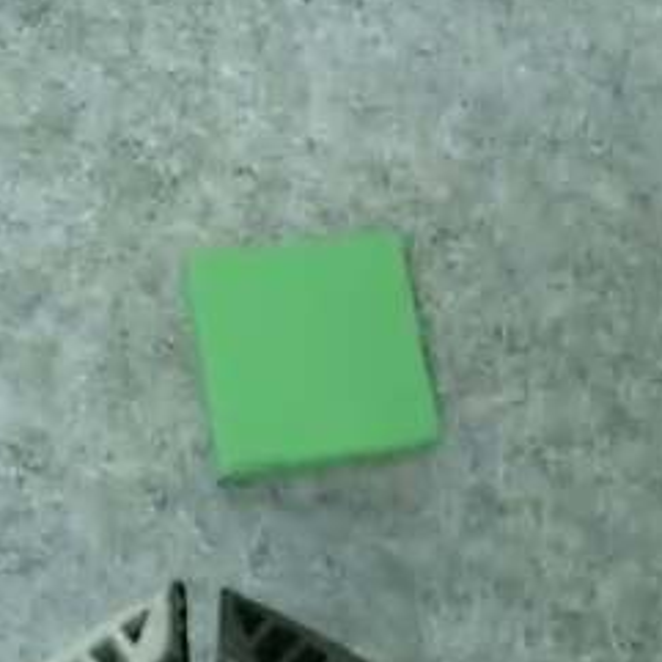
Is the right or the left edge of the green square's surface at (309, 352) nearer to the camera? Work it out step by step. Normal (right, down, forward): x=0.18, y=-0.20, z=-0.96
Result: Left.
